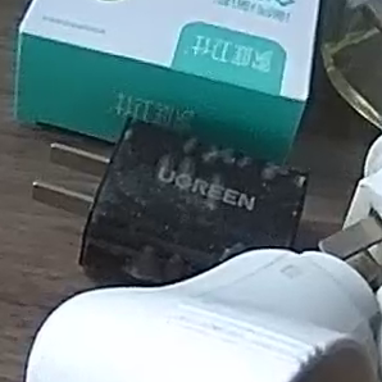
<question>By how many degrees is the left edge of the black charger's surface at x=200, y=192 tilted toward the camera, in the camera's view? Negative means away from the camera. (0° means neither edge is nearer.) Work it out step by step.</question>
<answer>Normal (right, down, forward): (0.18, -0.63, -0.76)
Result: 14</answer>
